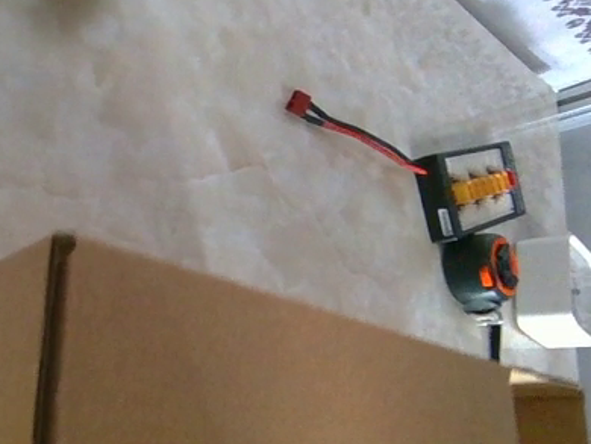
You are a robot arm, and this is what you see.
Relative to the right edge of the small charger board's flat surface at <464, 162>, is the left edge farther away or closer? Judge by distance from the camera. Closer
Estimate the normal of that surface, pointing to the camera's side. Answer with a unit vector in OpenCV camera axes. x=0.78, y=-0.18, z=-0.59
